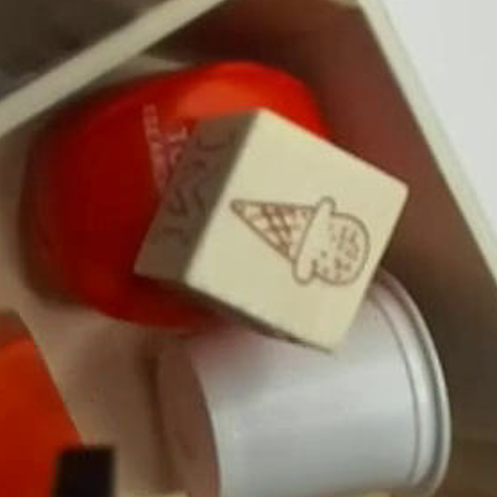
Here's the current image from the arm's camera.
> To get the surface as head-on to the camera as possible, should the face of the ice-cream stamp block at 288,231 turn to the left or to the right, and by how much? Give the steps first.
Normal (right, down, forward): [0.41, 0.12, -0.90]
Result: turn it 26 degrees left
